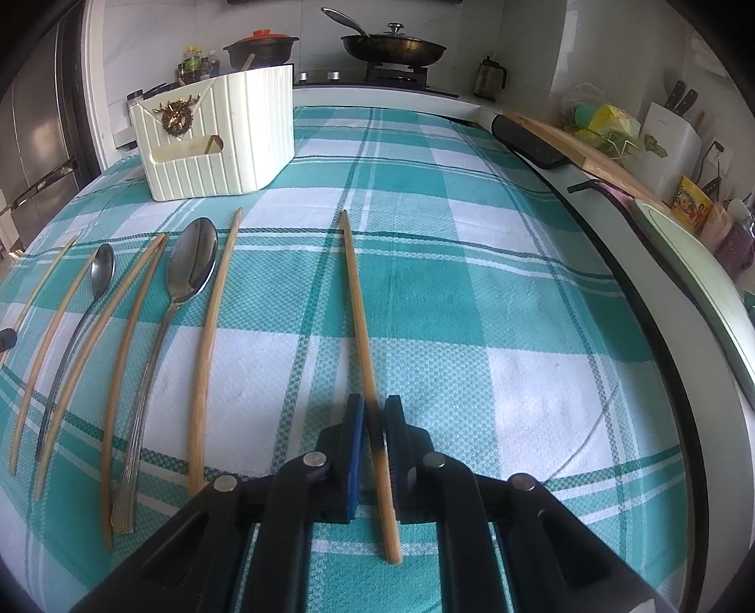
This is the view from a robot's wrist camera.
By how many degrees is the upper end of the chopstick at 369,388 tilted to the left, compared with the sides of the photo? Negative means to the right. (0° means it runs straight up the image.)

8

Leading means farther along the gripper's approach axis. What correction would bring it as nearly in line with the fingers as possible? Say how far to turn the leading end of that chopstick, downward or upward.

Turn it down by 38 deg

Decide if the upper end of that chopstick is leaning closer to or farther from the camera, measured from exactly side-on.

Farther

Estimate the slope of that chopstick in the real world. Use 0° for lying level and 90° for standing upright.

0 deg

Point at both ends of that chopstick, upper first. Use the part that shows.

344,209 and 396,564

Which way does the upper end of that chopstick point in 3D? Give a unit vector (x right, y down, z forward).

(-0.15, -0.75, 0.65)

